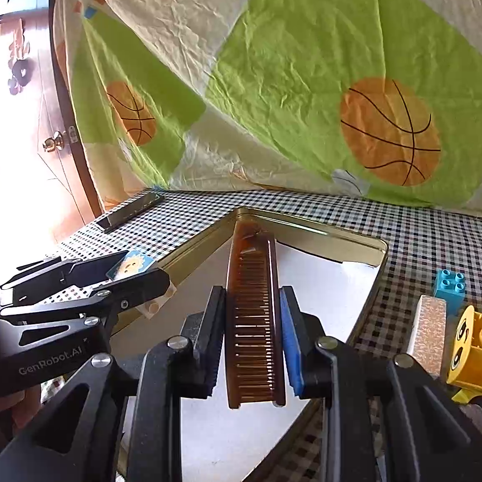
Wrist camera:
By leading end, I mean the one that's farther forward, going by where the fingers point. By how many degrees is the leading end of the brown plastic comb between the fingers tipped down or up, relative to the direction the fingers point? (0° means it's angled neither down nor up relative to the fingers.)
Up by 35 deg.
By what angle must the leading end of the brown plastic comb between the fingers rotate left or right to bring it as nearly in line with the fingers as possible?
Turn it right by 1 deg.
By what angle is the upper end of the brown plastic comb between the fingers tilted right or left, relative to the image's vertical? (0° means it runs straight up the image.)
Left by 2 deg.
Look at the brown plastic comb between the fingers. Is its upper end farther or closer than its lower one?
Farther.
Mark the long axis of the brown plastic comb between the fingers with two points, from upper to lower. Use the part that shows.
x=250, y=215 and x=255, y=408
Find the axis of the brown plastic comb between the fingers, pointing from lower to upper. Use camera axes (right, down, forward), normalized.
[0.00, -0.80, 0.60]
